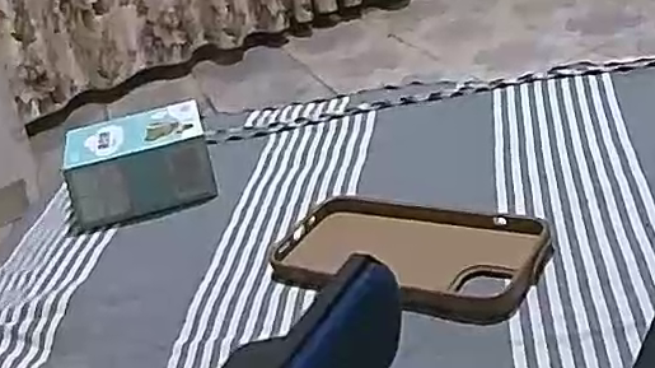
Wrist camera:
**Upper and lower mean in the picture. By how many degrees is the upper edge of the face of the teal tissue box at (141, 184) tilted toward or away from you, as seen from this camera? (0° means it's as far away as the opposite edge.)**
toward me by 20 deg

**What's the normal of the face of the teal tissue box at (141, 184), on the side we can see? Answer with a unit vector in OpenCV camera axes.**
(0.21, 0.34, -0.92)

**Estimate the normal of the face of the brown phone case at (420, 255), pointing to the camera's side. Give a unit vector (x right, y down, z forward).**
(-0.24, -0.86, -0.45)

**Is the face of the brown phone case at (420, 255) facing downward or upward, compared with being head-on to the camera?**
upward

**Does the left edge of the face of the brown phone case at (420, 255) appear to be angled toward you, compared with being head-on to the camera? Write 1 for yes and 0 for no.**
0

